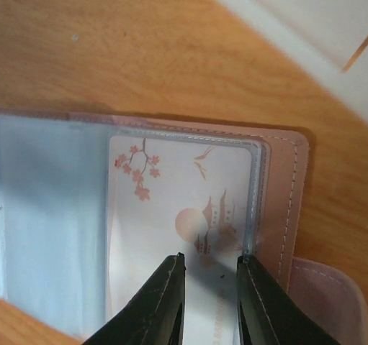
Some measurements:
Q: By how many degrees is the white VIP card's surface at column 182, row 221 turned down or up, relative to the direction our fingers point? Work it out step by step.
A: Normal (right, down, forward): (-0.42, 0.10, -0.90)
Fingers: (0.09, -0.44, 0.89)
Result: Up by 20°.
